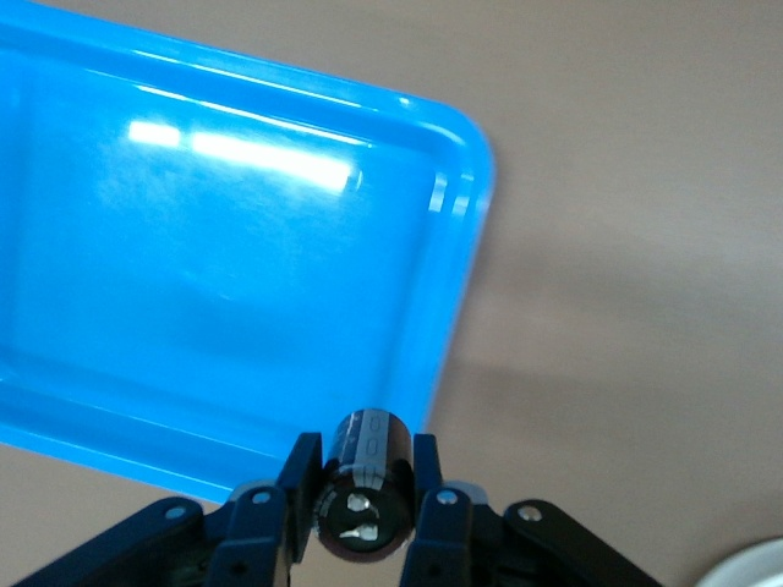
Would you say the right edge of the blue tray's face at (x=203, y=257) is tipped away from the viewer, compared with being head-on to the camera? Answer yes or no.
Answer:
no
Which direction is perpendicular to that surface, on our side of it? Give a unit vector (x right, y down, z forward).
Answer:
(-0.07, 0.18, -0.98)
